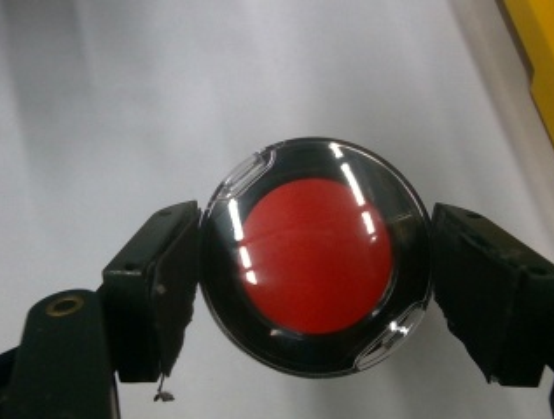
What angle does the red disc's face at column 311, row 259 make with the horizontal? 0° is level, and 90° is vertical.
5 deg
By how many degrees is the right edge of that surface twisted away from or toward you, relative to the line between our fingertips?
Toward by 3 deg
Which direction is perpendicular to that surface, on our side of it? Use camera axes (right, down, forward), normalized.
[-0.04, -0.13, -0.99]
